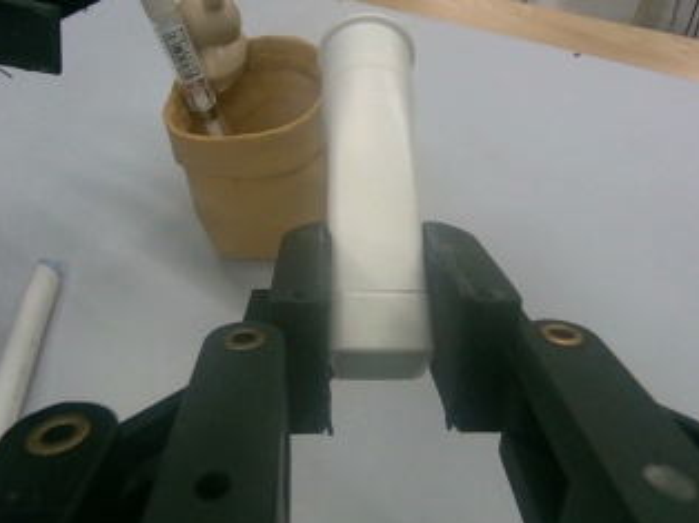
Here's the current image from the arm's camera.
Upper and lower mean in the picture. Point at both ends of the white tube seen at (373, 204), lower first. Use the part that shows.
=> (379, 377) and (366, 15)
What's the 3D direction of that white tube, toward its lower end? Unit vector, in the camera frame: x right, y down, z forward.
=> (0.00, 0.87, -0.50)
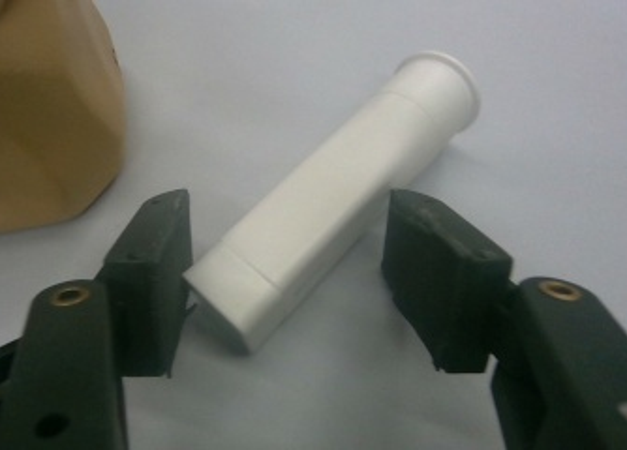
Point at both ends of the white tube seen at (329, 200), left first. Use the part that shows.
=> (210, 318) and (463, 66)
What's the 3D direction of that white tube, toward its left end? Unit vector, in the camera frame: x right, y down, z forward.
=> (-0.66, 0.67, -0.35)
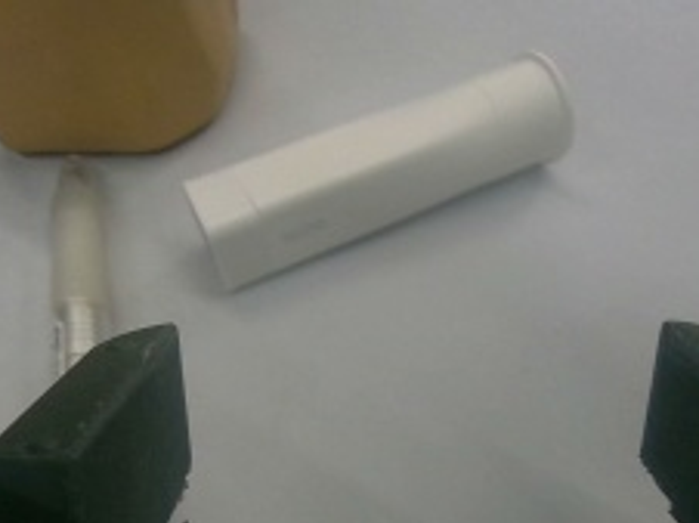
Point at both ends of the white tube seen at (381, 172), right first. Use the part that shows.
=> (568, 101) and (205, 241)
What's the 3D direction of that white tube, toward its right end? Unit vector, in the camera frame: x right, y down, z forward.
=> (0.91, -0.37, 0.21)
